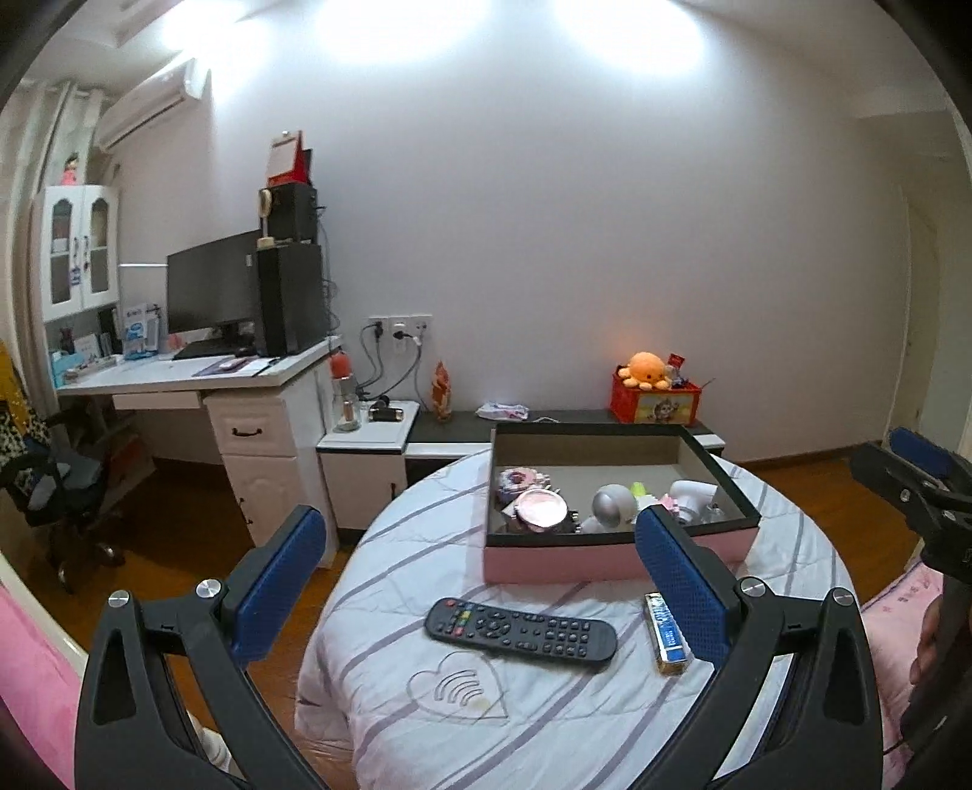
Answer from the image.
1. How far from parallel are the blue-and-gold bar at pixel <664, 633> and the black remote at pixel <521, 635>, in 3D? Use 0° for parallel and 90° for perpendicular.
76 degrees
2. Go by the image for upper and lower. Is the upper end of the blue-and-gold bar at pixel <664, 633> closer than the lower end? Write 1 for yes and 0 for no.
0
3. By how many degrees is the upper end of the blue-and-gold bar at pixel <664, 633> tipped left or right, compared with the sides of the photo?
20 degrees left
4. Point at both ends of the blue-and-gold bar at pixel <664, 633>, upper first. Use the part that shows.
<649, 593> and <678, 673>
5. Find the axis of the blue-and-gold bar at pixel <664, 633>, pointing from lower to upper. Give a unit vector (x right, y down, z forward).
x=0.03, y=-0.32, z=0.95
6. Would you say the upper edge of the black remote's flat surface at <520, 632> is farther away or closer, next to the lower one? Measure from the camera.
Farther away
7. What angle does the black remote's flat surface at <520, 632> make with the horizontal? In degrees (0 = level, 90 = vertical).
2 degrees
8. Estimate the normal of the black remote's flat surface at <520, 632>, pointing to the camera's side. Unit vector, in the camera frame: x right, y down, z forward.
x=-0.02, y=-0.94, z=-0.33
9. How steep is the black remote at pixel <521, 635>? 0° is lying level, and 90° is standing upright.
2 degrees
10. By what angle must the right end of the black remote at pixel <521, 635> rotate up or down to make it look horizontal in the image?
Turn it 10 degrees up
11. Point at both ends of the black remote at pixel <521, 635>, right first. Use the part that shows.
<618, 646> and <426, 614>
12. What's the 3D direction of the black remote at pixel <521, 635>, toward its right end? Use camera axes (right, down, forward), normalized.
x=0.96, y=0.07, z=-0.27
